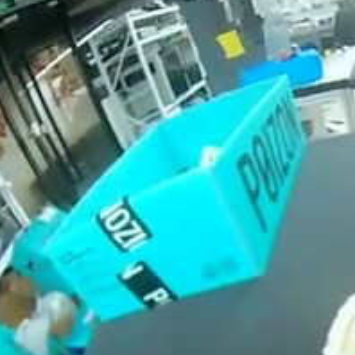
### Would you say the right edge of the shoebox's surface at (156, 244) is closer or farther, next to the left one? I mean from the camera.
closer

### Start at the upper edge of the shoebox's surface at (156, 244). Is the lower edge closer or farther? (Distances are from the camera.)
farther

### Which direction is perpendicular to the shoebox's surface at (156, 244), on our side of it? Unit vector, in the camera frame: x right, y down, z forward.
x=-0.32, y=0.48, z=-0.82

